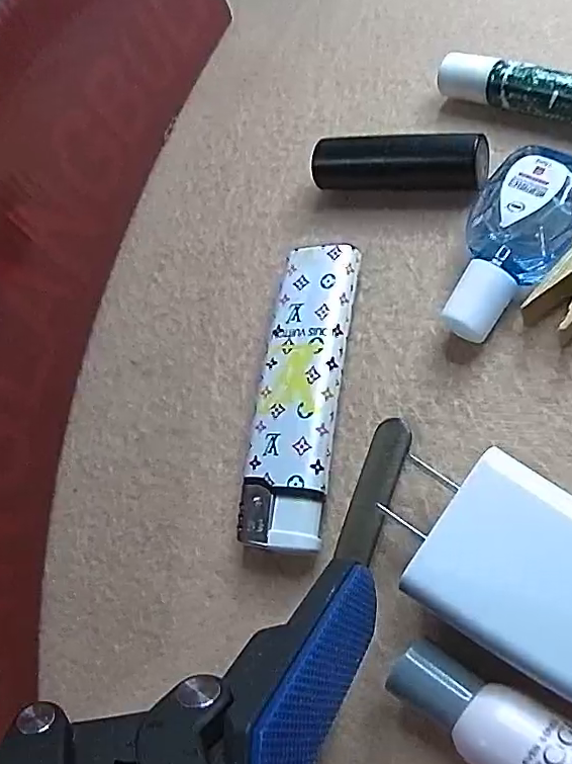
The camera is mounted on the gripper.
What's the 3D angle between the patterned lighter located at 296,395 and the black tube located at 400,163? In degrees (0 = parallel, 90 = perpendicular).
85°
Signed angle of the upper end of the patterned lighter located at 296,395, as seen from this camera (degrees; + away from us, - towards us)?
18
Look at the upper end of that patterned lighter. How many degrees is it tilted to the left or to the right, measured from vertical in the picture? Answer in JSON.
{"direction": "right", "degrees": 10}
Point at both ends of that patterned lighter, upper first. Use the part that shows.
330,239 and 275,553
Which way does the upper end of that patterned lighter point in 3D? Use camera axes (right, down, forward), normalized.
(0.18, -0.93, 0.31)
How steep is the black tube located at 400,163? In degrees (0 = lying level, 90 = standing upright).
1°
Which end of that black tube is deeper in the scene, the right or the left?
left
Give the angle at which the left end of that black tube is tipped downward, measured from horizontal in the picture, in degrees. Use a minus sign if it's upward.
1
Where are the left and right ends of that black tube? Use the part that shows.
310,166 and 490,163
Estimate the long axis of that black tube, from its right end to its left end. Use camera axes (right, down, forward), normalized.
(-0.86, -0.08, 0.51)
